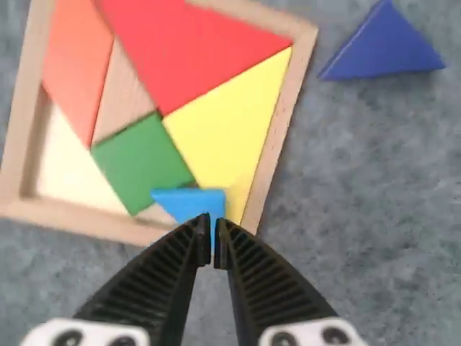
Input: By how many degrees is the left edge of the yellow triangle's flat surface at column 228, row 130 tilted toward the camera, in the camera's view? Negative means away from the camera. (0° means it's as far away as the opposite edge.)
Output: 6
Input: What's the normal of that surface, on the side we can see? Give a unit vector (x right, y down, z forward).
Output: (0.11, 0.18, -0.98)
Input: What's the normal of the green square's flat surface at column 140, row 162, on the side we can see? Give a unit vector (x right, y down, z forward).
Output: (0.08, 0.19, -0.98)
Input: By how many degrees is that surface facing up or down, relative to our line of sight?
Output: 9 degrees down
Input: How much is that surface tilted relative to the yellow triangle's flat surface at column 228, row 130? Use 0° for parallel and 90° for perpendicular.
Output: 2 degrees
